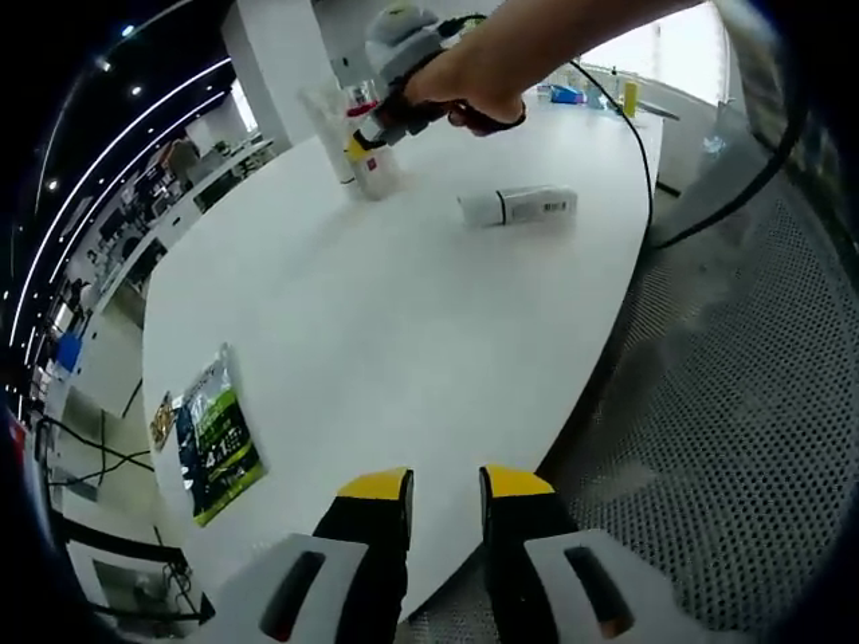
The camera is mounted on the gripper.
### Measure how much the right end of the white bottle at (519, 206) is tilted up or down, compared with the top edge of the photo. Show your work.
Ends: right (577, 200); left (461, 215)
Result: 7 degrees up.

